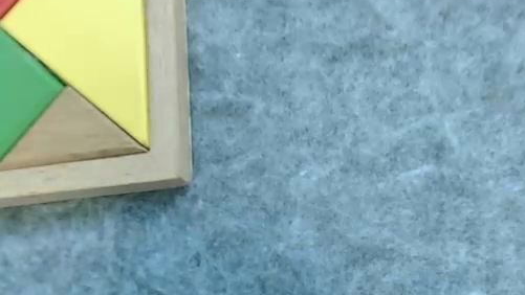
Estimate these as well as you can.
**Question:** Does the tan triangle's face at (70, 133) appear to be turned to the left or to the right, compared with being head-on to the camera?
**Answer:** To the left

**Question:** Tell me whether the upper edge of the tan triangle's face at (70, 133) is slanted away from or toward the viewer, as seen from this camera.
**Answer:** Away from the viewer

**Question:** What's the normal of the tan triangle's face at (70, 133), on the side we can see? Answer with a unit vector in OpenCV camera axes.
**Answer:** x=-0.25, y=-0.31, z=-0.92

